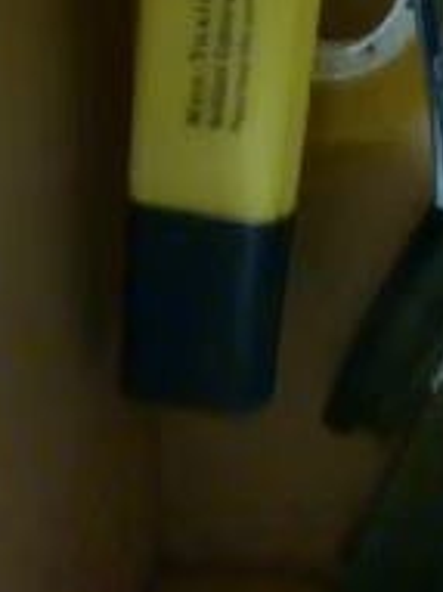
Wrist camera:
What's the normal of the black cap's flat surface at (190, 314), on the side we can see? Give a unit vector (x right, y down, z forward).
(-0.25, 0.46, -0.85)
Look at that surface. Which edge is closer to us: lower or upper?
The upper edge
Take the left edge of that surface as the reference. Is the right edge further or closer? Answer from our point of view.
Closer
